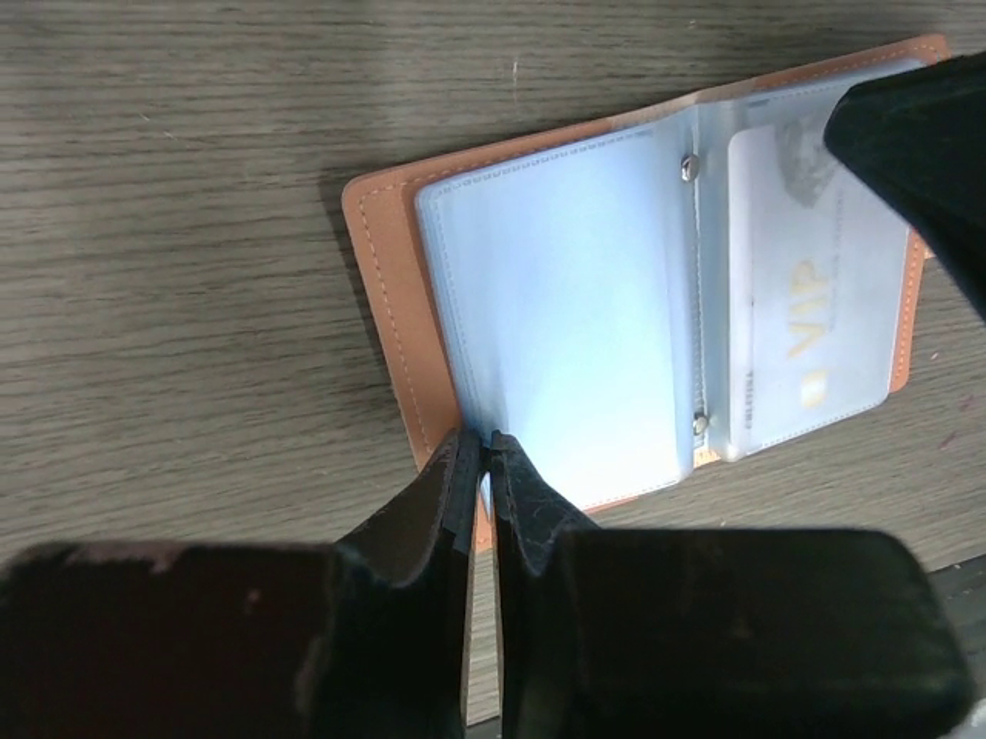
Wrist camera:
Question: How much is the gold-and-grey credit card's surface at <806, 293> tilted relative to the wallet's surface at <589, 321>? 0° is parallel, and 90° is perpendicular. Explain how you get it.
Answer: Normal (right, down, forward): (0.31, 0.37, -0.88)
Other normal: (0.23, 0.39, -0.89)
Result: 5 deg

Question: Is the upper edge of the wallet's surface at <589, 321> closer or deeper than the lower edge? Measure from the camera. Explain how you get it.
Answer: Normal (right, down, forward): (0.23, 0.39, -0.89)
Result: closer

